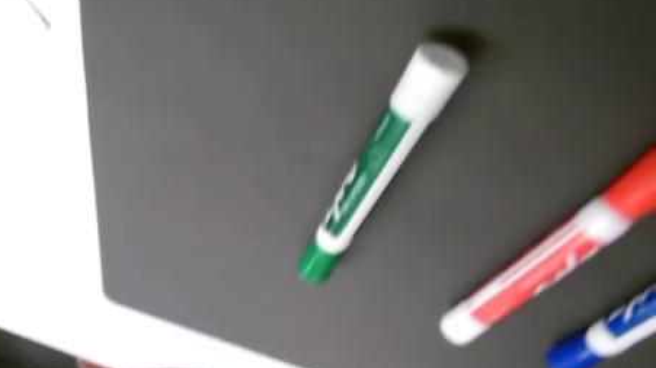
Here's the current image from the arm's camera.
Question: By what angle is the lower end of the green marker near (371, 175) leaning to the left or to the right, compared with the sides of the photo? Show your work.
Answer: Ends: lower (305, 280); upper (450, 47)
Result: 32 degrees left

